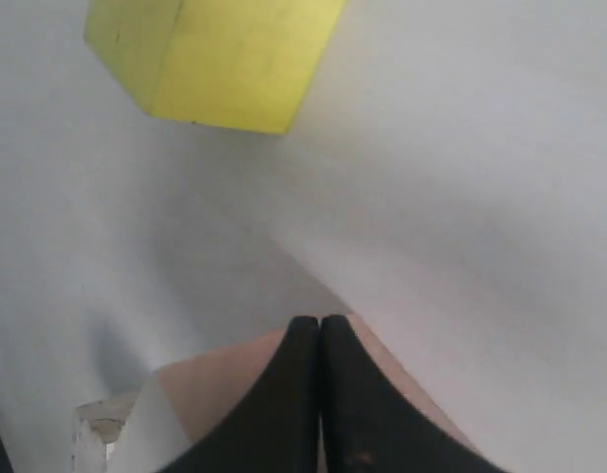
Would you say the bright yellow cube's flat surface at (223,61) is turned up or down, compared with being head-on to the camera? Down
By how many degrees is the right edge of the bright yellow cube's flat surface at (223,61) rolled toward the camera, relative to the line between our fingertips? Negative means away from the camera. -38
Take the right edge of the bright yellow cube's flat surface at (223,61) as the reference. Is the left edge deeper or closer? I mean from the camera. Closer
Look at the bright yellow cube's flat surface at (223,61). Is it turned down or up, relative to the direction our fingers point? Down
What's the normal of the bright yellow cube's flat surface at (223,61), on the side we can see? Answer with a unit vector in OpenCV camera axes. (0.61, 0.56, -0.57)
